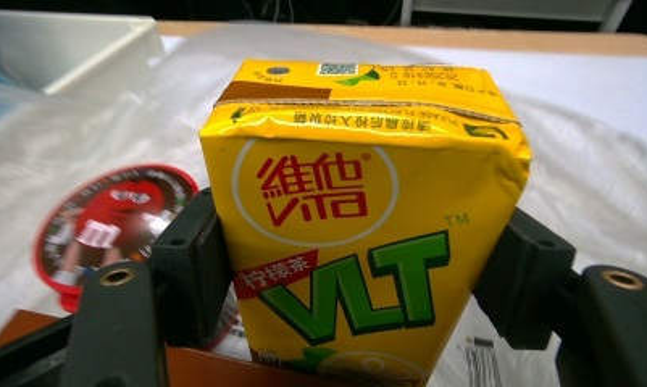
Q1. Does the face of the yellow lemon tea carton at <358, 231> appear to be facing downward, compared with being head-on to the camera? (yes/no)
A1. yes

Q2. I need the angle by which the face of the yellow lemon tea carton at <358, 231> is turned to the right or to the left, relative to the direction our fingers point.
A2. 4 degrees left

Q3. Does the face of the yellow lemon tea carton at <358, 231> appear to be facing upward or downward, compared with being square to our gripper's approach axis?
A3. down

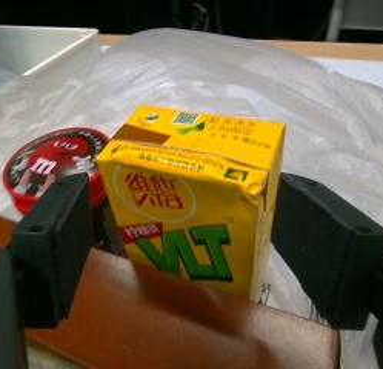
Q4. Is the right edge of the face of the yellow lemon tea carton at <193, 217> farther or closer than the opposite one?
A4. closer

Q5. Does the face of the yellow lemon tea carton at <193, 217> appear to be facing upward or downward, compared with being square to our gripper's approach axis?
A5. down

